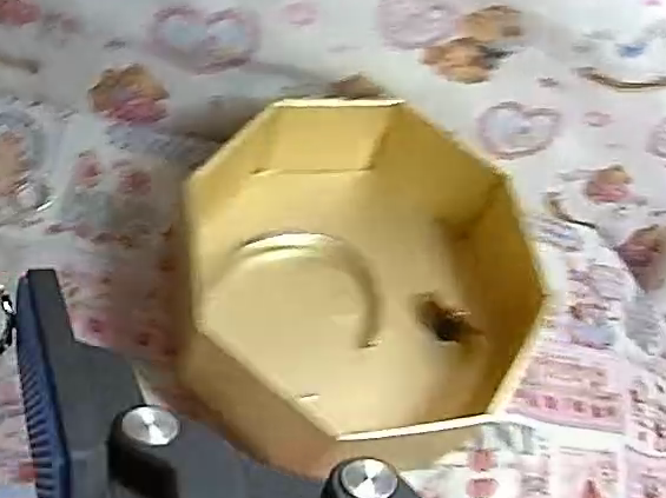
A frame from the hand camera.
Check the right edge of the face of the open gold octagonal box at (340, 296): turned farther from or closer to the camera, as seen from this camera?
Farther from the camera
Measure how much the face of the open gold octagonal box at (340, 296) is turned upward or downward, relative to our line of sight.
30 deg upward
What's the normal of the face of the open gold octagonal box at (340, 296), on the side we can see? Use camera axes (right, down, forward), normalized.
x=0.31, y=-0.52, z=-0.79
